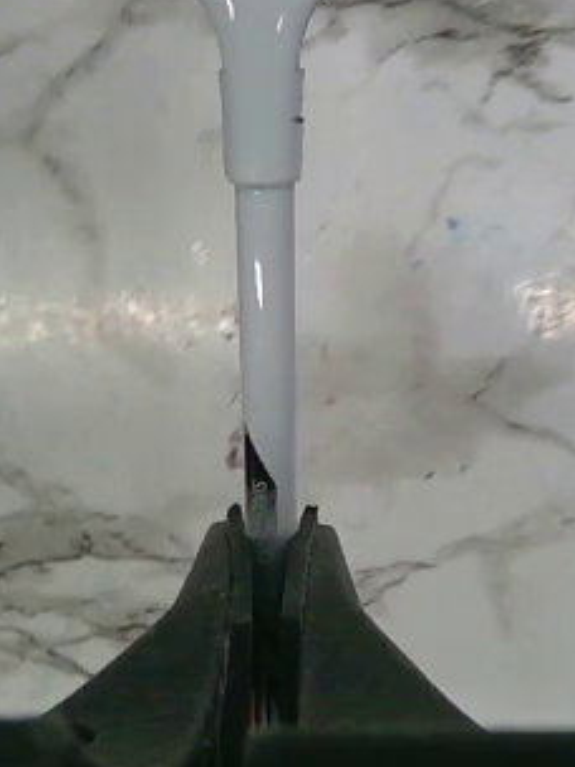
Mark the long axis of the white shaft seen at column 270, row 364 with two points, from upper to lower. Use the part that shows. column 264, row 187 and column 276, row 538
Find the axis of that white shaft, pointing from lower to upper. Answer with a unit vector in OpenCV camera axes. (-0.02, -0.89, -0.45)
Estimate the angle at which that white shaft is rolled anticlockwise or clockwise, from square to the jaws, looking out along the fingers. 0 degrees
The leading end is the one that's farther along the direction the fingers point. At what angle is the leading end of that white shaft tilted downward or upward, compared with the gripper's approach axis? 69 degrees up
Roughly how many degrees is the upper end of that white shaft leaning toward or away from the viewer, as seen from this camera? 27 degrees toward
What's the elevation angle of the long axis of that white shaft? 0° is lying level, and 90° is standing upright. 7 degrees
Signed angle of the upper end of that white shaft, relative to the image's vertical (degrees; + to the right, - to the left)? -2
